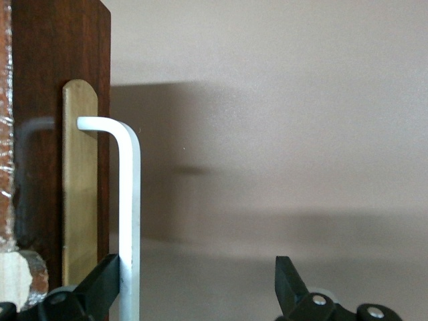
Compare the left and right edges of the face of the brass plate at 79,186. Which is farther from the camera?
Right
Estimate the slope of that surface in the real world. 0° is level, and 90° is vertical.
85°
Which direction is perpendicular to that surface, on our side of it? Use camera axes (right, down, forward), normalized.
[0.96, -0.04, -0.27]
